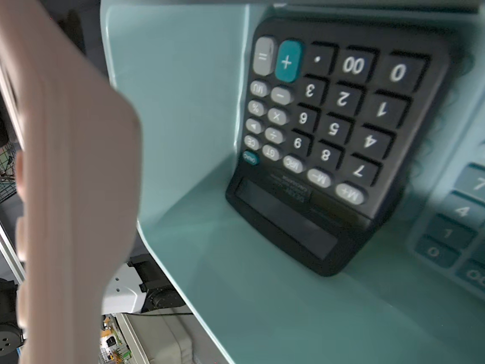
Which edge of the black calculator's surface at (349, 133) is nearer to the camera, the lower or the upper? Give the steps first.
Normal (right, down, forward): (-0.76, 0.34, -0.55)
Result: The upper edge.
